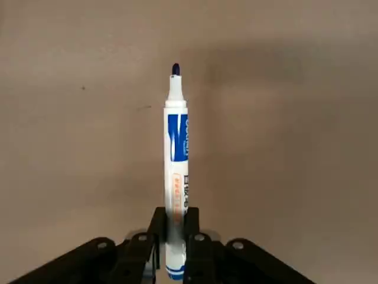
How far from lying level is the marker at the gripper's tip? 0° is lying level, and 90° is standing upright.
12°

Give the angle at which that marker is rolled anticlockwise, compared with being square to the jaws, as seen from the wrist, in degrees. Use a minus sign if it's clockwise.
-1

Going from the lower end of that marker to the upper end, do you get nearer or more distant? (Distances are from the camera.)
nearer

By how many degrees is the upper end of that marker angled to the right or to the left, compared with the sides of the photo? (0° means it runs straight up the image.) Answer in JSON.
{"direction": "none", "degrees": 0}

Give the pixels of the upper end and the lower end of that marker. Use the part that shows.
(x=176, y=63) and (x=175, y=279)

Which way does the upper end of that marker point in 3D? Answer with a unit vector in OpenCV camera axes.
x=0.01, y=-1.00, z=-0.09

